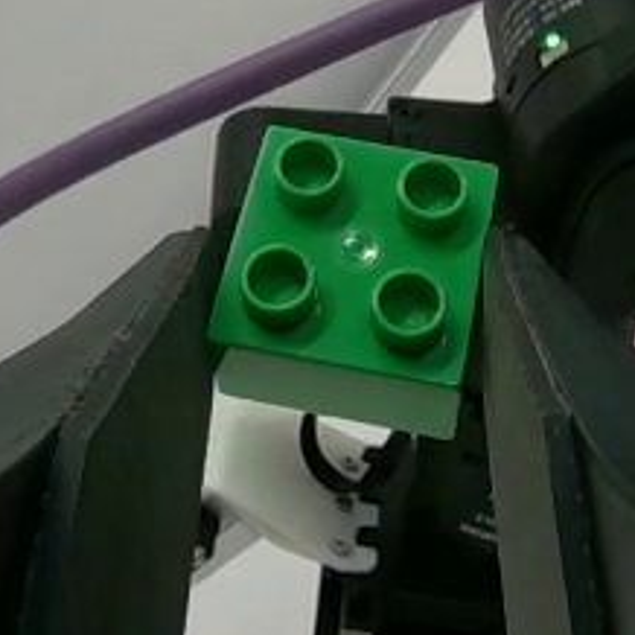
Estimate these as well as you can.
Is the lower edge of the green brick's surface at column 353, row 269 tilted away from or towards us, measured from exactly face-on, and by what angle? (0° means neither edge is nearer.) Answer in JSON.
{"direction": "towards", "degrees": 22}
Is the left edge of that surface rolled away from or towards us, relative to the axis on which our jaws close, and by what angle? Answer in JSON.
{"direction": "towards", "degrees": 4}
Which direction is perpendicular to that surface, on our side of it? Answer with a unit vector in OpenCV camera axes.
(0.00, -0.33, -0.94)
